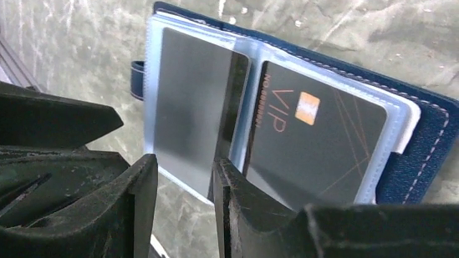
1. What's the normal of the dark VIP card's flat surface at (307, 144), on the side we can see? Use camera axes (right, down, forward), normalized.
(-0.71, 0.25, -0.66)
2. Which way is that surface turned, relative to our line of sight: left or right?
left
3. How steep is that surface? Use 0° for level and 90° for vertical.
1°
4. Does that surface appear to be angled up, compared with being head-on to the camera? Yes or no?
no
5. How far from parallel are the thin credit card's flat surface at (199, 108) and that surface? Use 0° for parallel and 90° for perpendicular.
7°
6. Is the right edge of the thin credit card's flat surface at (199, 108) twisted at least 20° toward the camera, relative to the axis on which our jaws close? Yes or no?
yes
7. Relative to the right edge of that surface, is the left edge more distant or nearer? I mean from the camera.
more distant
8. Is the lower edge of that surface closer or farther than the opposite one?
farther
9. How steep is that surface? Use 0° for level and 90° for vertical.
6°
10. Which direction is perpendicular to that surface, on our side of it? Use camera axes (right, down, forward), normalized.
(-0.62, 0.30, -0.73)
